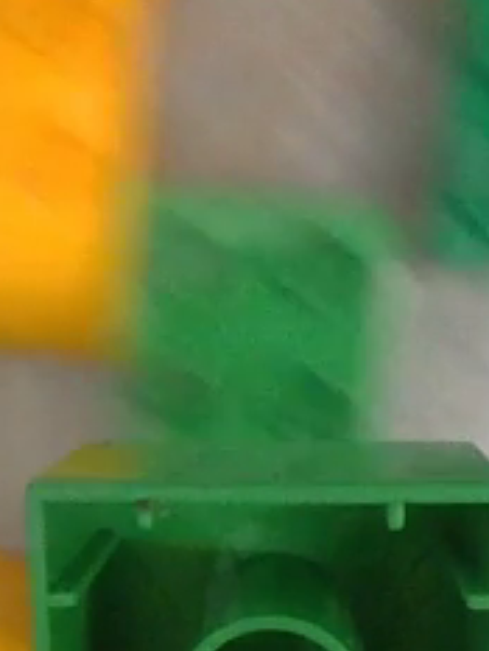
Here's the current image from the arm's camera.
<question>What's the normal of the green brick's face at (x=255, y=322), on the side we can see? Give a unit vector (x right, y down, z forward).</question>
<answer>x=-0.05, y=-0.01, z=-1.00</answer>
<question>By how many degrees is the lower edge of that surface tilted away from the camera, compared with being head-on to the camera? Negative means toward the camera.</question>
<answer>-1</answer>
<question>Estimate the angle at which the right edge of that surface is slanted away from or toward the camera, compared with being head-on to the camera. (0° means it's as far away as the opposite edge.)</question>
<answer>2° toward the camera</answer>
